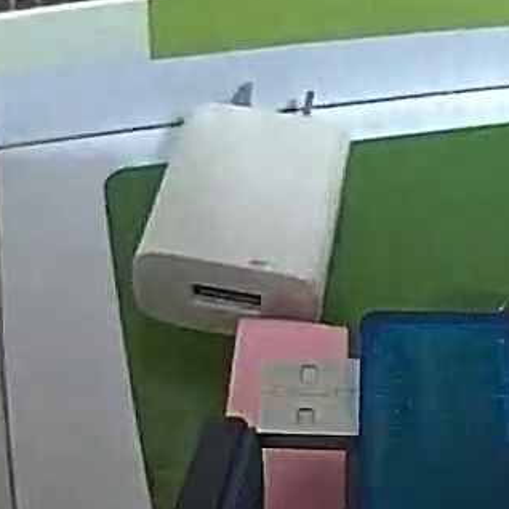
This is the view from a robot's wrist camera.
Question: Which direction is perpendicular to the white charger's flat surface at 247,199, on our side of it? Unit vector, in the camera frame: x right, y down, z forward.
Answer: x=0.04, y=-0.62, z=-0.78

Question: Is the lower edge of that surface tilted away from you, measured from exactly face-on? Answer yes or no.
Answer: No.

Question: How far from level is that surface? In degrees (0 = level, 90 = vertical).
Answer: 1 degree.

